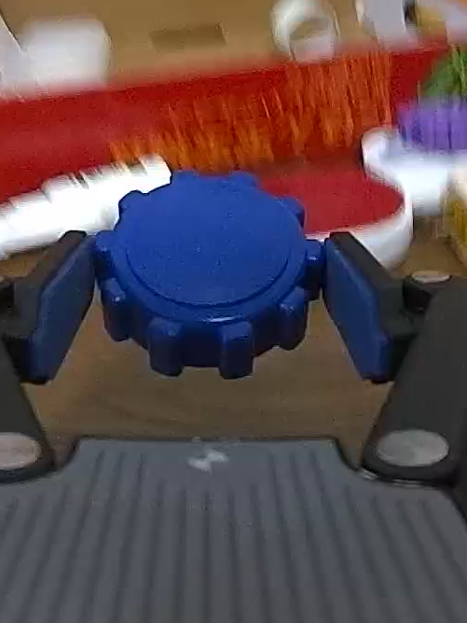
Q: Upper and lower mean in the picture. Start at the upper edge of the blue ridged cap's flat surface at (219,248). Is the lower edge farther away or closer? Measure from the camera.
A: closer
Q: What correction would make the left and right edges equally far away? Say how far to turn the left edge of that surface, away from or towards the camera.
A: 0 degrees
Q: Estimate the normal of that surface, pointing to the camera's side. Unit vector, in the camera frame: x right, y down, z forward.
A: x=0.01, y=-0.56, z=-0.83
